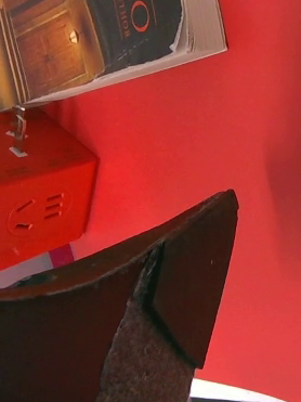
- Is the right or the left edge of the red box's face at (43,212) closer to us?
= Left
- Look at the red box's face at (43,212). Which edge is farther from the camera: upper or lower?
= Lower
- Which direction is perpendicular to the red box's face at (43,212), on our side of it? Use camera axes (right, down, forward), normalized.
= (0.64, 0.55, -0.53)
